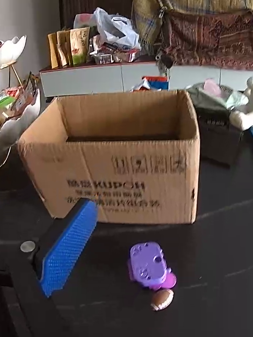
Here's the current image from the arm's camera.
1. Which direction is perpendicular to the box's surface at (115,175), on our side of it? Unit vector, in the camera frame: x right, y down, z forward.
[-0.16, 0.67, -0.73]
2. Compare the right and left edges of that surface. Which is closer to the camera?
the right edge
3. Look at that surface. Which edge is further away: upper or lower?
the lower edge
